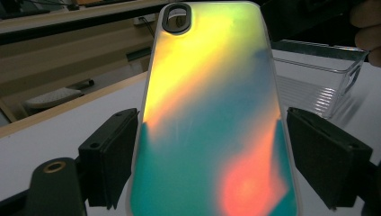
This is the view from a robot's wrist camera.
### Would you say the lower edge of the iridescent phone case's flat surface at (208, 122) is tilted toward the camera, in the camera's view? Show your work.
Normal (right, down, forward): x=-0.02, y=-0.45, z=-0.89
Result: Yes

